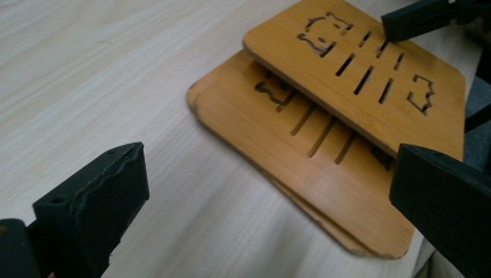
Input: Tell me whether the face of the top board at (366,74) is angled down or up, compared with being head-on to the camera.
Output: Up.
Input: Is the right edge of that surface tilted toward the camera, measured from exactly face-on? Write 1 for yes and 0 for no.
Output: 0
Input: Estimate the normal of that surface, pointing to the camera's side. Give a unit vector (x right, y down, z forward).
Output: [0.25, -0.52, -0.82]
